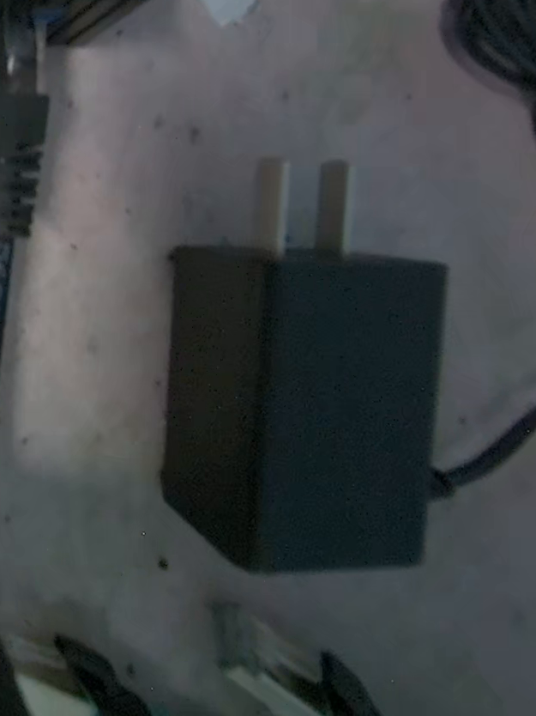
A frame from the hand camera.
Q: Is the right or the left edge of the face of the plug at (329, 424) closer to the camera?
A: Left.
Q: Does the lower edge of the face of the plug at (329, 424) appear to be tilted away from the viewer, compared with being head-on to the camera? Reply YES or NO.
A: YES
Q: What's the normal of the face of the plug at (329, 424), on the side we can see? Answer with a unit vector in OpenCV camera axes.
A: x=0.62, y=0.23, z=-0.75
